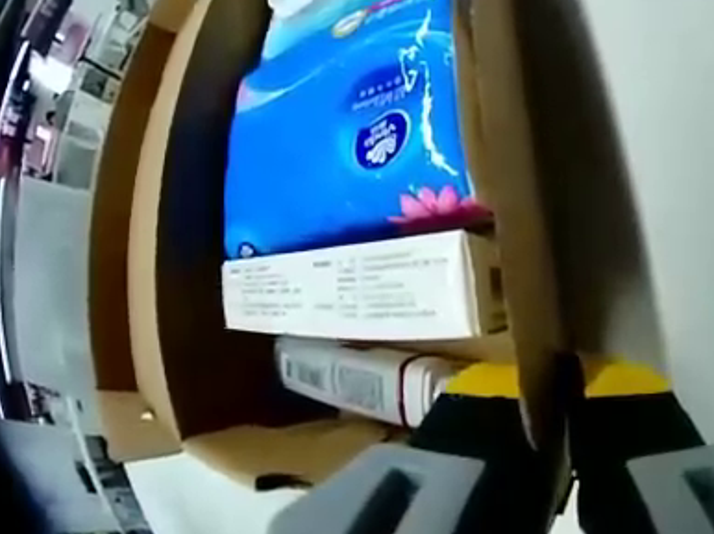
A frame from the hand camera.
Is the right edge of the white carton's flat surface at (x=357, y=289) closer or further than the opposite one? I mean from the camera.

closer

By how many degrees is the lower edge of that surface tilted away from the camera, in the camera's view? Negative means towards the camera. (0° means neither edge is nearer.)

0

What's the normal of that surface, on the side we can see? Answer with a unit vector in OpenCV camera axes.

(-0.64, -0.05, -0.77)

